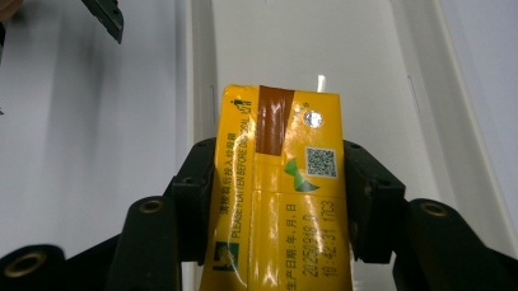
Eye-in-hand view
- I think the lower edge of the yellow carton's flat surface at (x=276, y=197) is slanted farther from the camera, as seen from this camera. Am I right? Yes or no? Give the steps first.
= Normal (right, down, forward): (0.04, -0.34, -0.94)
Result: no
